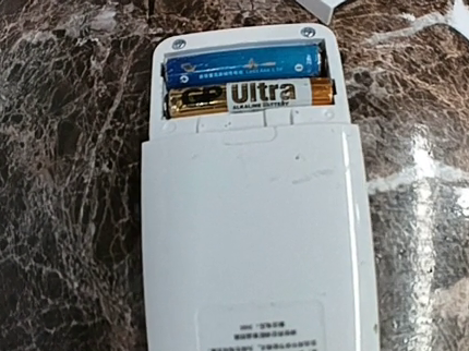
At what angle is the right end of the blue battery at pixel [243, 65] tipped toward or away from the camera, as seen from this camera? Toward by 2°
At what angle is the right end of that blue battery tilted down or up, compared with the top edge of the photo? Up by 5°
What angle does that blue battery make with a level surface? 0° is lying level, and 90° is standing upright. 1°
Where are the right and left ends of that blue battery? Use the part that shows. [321, 61] and [164, 75]
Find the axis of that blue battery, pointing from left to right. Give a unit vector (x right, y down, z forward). [0.99, -0.09, -0.09]
